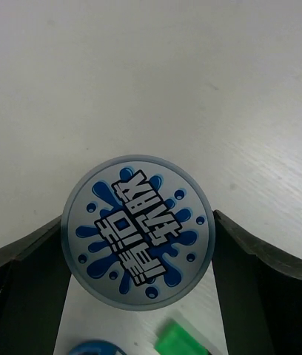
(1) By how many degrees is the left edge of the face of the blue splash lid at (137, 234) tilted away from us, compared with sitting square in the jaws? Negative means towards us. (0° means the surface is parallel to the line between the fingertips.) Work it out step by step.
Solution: Normal (right, down, forward): [-0.10, -0.03, -0.99]
Line between the fingertips: [1.00, -0.01, -0.01]
Result: 5
